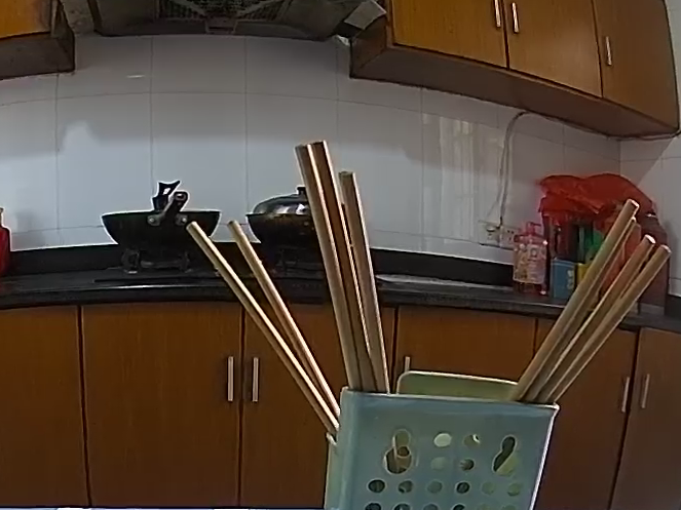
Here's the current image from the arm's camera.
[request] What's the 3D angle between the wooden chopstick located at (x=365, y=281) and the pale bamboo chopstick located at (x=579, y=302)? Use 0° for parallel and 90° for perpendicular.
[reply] 34 degrees.
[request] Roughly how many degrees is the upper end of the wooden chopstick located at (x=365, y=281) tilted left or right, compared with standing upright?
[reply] Left by 13 degrees.
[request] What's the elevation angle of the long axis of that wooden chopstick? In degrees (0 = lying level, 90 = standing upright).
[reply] 73 degrees.
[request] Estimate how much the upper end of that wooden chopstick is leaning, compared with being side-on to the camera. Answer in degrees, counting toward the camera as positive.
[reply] 13
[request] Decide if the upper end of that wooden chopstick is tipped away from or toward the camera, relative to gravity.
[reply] Toward.
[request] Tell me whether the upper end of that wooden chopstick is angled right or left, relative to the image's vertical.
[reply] Left.
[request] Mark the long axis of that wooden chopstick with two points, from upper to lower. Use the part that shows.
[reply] (x=343, y=170) and (x=382, y=393)
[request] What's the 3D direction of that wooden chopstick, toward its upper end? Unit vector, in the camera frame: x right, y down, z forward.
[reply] [-0.17, -0.97, -0.18]
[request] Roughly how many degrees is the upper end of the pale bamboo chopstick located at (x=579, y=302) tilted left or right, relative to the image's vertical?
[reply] Right by 30 degrees.
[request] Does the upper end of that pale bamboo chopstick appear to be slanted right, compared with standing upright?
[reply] Yes.
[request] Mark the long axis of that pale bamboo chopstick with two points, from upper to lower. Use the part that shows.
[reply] (x=634, y=200) and (x=518, y=403)
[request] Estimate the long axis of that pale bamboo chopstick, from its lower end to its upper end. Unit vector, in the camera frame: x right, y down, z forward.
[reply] [0.41, -0.89, -0.19]
